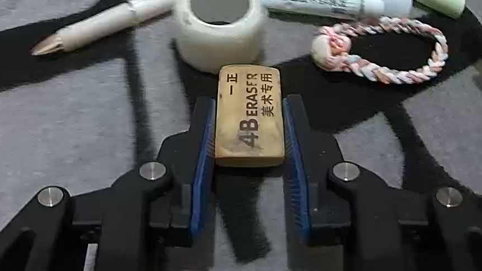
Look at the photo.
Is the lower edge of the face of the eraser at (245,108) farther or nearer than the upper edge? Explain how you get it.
Normal (right, down, forward): x=-0.03, y=-0.45, z=-0.89
Result: Nearer
